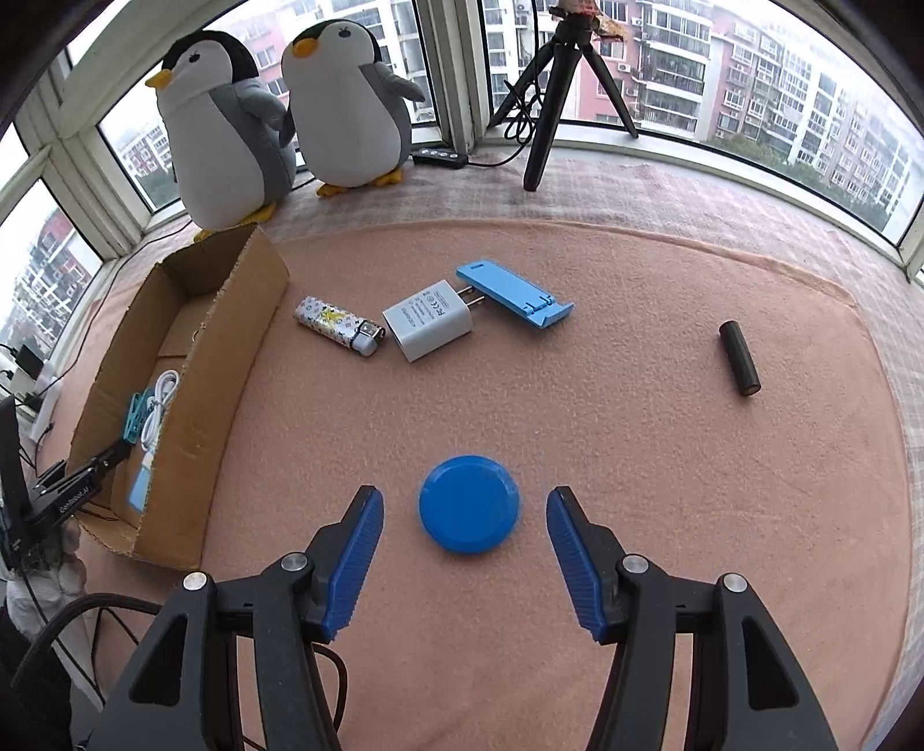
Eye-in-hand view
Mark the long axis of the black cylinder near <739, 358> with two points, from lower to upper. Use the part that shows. <751, 395> and <726, 321>
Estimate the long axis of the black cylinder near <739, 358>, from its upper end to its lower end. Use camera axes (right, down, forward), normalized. [-0.03, 0.88, -0.48]
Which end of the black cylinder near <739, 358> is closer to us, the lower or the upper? lower
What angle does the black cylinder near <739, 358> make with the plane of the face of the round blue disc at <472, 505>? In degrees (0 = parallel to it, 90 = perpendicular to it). 0 degrees
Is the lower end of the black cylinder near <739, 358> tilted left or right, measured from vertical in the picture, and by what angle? right by 19 degrees
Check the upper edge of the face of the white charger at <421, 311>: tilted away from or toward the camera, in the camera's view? away
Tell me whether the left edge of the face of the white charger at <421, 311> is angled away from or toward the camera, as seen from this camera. away
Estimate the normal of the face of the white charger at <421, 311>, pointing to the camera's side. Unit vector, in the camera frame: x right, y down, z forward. [-0.12, -0.48, -0.87]
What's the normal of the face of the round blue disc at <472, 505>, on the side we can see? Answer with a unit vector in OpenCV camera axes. [-0.11, -0.48, -0.87]
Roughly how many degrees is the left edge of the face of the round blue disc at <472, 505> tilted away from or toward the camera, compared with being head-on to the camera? away by 5 degrees
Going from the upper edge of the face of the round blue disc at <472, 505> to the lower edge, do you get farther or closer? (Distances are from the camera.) closer
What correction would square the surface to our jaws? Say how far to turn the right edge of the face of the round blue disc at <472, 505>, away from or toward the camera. turn it away from the camera by 6 degrees
